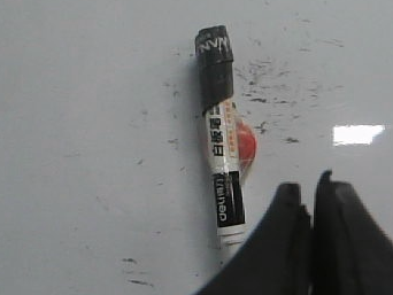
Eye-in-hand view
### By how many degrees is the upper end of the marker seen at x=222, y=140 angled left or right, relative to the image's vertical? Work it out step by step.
Ends: upper x=212, y=26; lower x=233, y=259
Result: 5 degrees left

